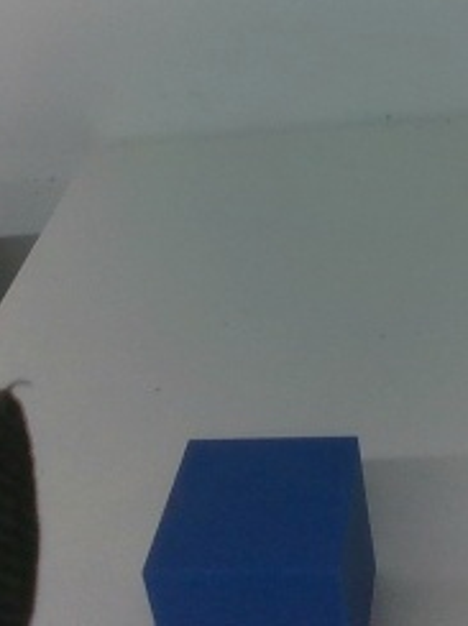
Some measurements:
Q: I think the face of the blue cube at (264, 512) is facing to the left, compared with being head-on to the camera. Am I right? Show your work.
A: Normal (right, down, forward): (-0.17, -0.80, -0.58)
Result: Yes.
